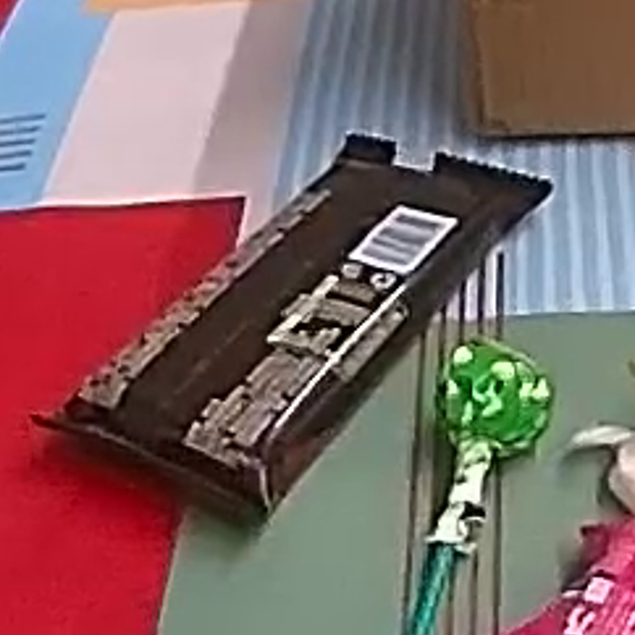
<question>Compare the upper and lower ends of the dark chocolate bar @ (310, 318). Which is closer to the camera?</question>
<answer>Lower</answer>
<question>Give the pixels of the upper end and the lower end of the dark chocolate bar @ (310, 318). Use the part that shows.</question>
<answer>(499, 129) and (122, 508)</answer>
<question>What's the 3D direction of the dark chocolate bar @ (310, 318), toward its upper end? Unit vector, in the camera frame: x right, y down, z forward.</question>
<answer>[0.58, -0.59, 0.56]</answer>
